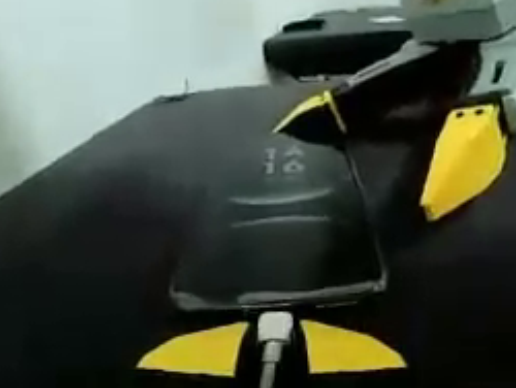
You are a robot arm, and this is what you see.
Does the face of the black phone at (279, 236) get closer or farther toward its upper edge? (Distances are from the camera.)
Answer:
farther
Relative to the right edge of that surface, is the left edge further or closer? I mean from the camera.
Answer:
further
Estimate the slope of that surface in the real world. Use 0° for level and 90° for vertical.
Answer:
0 degrees
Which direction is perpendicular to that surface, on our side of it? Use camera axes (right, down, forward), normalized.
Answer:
x=-0.13, y=-0.89, z=-0.44
